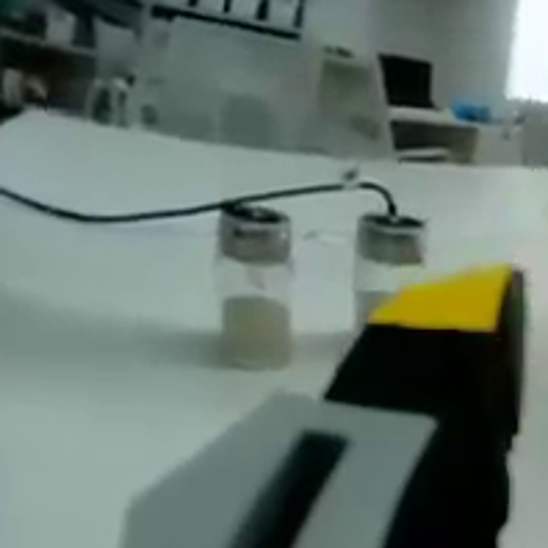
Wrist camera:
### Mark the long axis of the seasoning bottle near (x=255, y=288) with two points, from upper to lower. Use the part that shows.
(x=252, y=207) and (x=262, y=368)

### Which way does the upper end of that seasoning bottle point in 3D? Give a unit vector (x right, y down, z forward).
x=0.01, y=-0.94, z=-0.35

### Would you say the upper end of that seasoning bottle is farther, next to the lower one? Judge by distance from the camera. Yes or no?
no

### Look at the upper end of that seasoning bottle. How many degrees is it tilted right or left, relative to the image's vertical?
left by 3°

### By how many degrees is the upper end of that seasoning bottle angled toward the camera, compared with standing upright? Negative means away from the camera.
0

